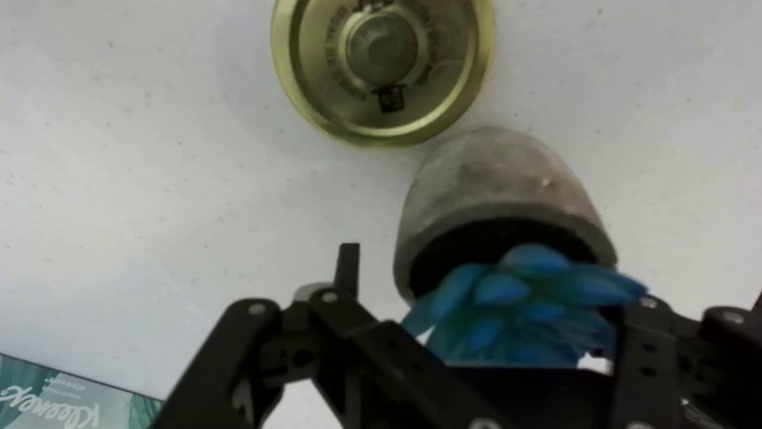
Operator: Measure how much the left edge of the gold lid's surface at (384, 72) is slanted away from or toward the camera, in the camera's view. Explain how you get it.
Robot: Normal (right, down, forward): x=0.02, y=0.57, z=-0.82
Result: toward by 1 deg
